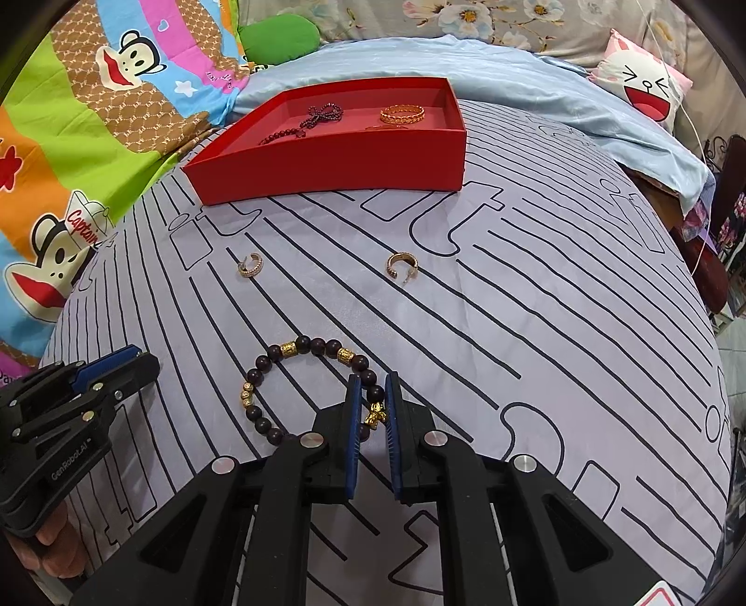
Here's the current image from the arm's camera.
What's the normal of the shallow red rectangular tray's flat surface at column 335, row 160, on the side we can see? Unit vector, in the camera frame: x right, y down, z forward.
(-0.14, 0.84, -0.52)

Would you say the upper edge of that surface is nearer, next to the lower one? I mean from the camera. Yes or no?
yes

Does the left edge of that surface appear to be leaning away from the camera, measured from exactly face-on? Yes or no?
yes

